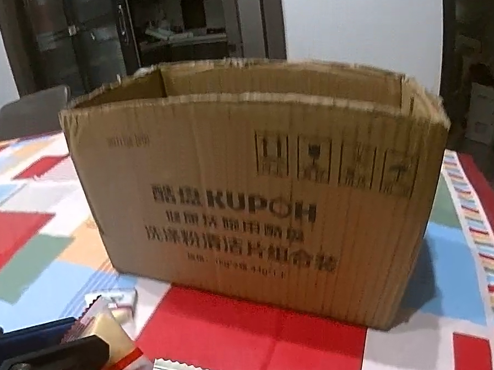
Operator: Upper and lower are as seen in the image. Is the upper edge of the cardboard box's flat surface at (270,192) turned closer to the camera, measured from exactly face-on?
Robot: Yes.
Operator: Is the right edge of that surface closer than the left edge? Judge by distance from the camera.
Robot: Yes.
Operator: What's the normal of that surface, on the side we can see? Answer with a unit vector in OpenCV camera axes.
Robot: x=-0.31, y=0.48, z=-0.82
